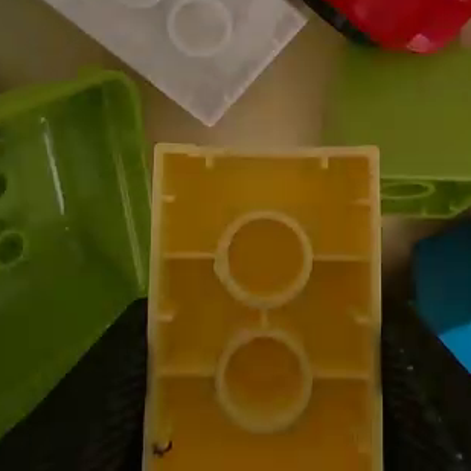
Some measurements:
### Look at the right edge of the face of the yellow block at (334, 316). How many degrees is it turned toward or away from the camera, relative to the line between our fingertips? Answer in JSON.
{"direction": "away", "degrees": 1}

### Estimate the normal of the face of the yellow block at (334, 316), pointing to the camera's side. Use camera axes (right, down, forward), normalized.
(-0.02, 0.03, -1.00)

